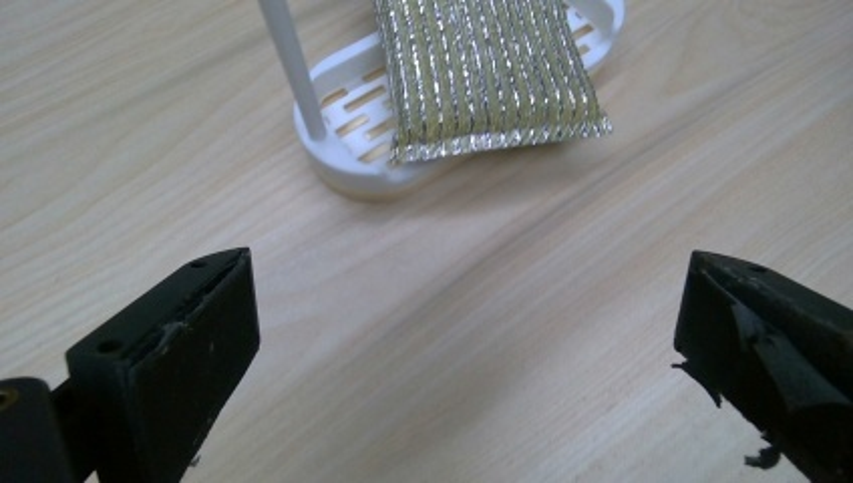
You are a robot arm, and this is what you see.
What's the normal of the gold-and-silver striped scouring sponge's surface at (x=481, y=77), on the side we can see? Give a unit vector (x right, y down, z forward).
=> x=0.05, y=-0.38, z=-0.92
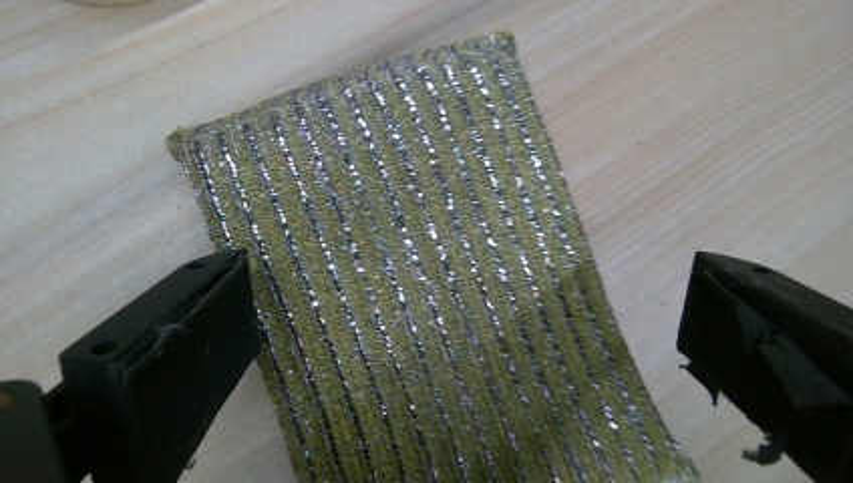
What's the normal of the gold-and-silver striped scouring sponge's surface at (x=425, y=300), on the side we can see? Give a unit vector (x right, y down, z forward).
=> x=0.12, y=-0.14, z=-0.98
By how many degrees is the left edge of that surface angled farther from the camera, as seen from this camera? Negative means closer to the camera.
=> -7
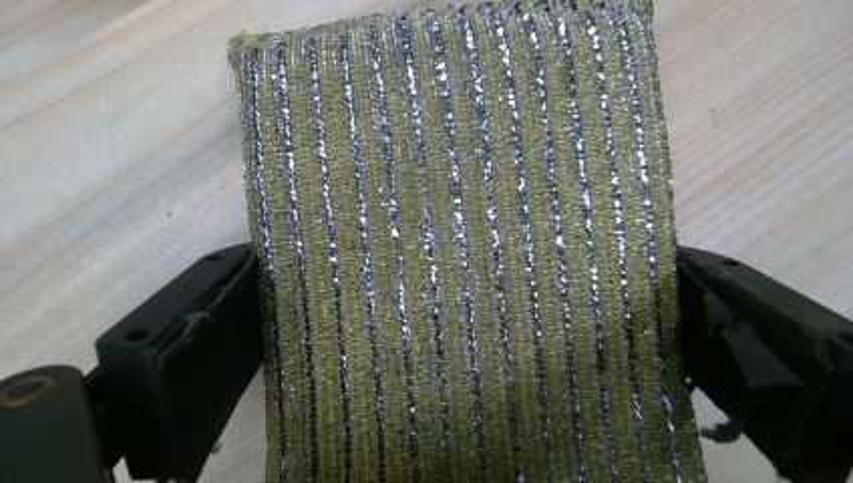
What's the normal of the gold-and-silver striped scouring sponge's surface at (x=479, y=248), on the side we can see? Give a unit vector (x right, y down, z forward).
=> x=-0.04, y=-0.05, z=-1.00
